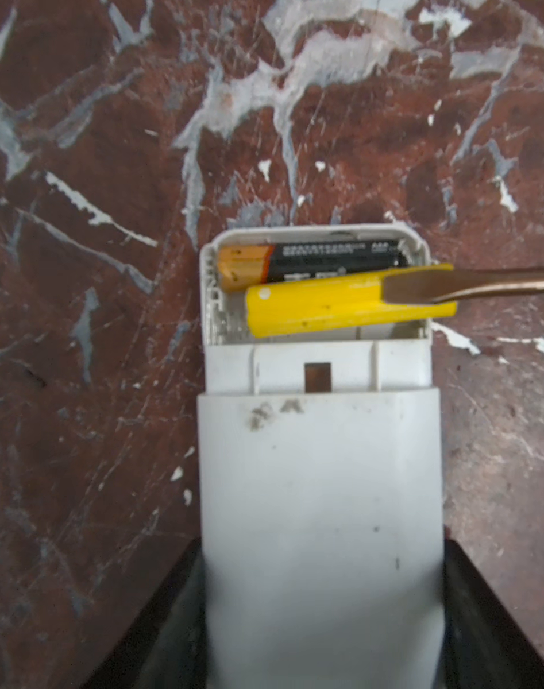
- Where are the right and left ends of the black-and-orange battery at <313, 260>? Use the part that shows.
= <407, 252> and <218, 269>
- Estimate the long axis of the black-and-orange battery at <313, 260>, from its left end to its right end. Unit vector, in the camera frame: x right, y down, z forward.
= [0.99, -0.10, -0.06]
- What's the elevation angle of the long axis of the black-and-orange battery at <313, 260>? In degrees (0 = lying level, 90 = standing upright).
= 5°.
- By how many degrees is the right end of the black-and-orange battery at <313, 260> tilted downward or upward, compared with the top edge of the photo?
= Upward by 5°.
